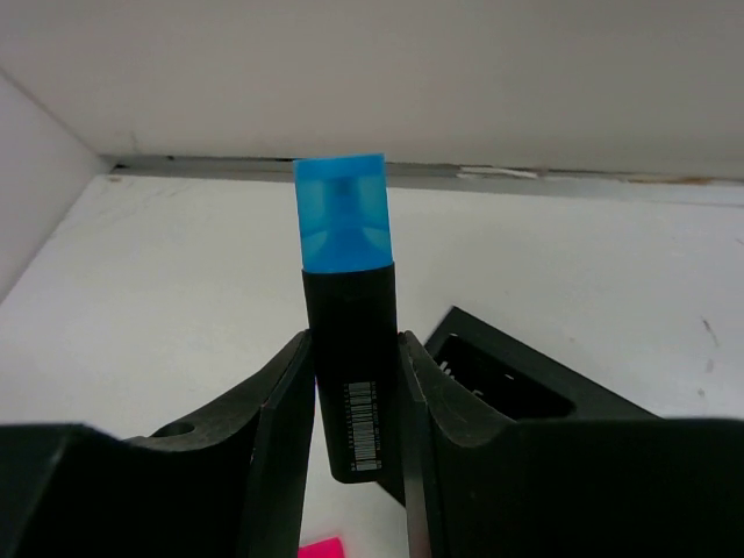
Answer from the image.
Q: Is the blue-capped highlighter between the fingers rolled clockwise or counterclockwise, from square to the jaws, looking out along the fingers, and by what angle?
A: Counterclockwise by 2 degrees
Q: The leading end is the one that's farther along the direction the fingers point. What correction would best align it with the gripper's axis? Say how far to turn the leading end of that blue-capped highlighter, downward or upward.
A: Turn it downward by 55 degrees
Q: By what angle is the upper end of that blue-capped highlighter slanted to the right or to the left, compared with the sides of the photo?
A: To the left by 4 degrees
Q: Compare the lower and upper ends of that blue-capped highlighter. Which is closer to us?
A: The upper end
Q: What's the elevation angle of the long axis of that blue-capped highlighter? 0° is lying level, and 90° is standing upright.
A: 45 degrees
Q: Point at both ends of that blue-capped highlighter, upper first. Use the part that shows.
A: (342, 156) and (362, 482)
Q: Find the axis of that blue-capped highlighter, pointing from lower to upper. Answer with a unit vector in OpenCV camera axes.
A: [-0.05, -0.97, -0.25]
